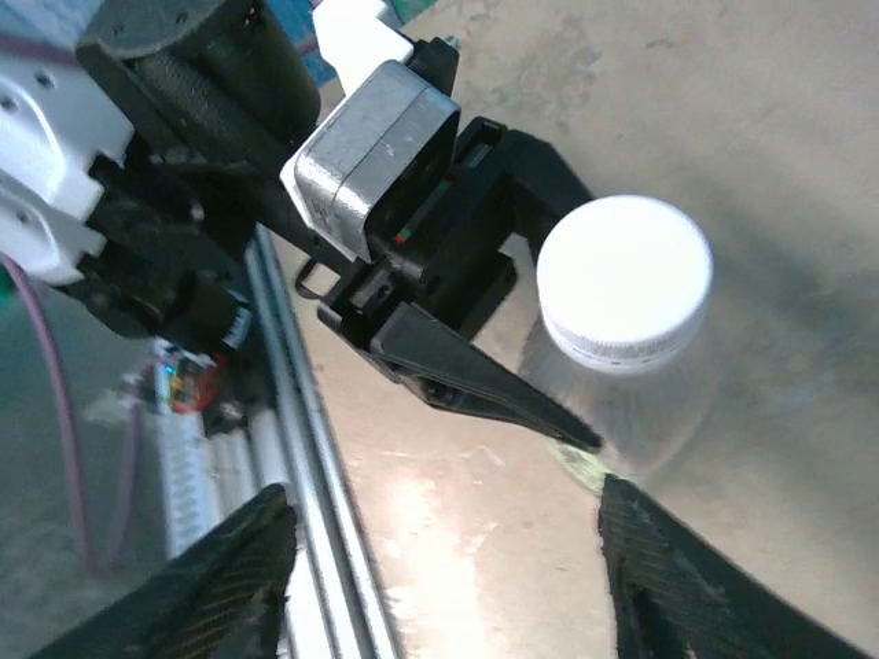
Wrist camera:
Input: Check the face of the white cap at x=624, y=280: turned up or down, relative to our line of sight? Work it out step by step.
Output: Normal (right, down, forward): (-0.28, -0.37, -0.89)
Result: Up
